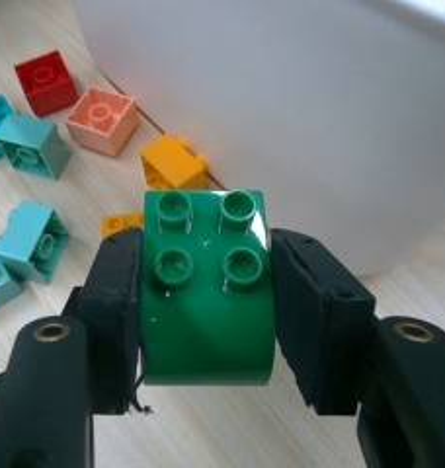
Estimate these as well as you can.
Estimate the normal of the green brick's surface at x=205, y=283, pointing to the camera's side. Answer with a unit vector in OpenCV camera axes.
[0.04, -0.46, -0.89]
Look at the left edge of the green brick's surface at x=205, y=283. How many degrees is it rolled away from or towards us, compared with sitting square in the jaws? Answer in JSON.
{"direction": "away", "degrees": 4}
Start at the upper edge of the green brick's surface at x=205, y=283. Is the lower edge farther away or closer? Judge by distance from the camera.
Closer
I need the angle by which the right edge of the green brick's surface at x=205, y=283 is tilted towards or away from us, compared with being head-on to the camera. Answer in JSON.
{"direction": "away", "degrees": 1}
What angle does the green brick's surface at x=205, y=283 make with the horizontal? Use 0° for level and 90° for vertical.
1 deg
